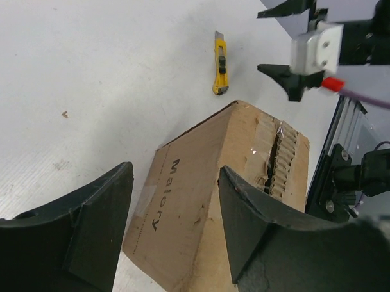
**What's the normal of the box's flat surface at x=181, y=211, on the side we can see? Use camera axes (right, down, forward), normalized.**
(-0.85, -0.38, -0.36)

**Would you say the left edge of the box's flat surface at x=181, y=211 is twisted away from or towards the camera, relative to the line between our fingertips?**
Away

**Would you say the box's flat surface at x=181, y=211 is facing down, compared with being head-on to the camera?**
No

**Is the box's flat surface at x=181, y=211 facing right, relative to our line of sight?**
No

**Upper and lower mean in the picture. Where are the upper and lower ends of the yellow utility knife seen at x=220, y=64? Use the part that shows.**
x=219, y=31 and x=221, y=94

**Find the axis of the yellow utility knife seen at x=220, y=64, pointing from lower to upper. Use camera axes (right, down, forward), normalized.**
(0.01, -0.95, 0.32)

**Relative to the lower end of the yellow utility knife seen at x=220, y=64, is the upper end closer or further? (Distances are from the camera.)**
Further

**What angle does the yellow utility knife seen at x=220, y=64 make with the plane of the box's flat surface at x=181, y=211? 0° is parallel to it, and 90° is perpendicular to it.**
14 deg

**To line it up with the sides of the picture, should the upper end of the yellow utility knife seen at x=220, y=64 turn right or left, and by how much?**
Turn it 2 deg right

